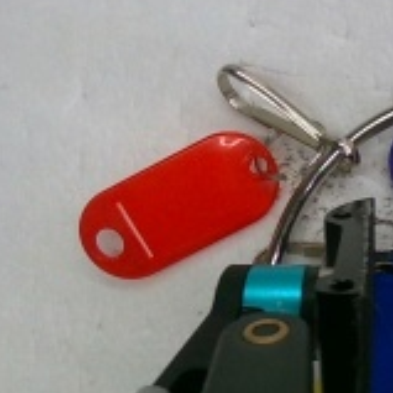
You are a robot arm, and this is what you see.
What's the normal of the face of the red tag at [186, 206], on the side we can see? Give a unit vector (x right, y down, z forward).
[-0.30, 0.12, -0.95]
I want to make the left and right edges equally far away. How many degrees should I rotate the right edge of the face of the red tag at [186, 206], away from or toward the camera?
Turn it away from the camera by 19°
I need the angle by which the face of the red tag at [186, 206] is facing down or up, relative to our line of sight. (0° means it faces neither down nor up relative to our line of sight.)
Down by 8°
